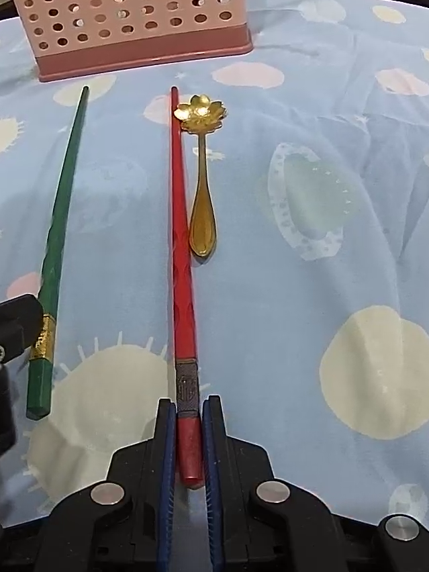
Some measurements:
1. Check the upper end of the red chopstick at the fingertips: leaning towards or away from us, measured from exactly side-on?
away
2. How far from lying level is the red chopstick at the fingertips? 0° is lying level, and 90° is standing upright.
2°
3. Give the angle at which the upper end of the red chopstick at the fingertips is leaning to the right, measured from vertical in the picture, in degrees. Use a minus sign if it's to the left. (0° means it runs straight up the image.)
-3
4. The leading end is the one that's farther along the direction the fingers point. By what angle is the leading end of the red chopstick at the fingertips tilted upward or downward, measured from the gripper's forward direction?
up by 40°
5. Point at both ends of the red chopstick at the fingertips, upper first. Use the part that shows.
[173, 87] and [192, 488]
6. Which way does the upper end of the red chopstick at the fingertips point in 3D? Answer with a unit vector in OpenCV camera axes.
[-0.08, -0.78, 0.62]
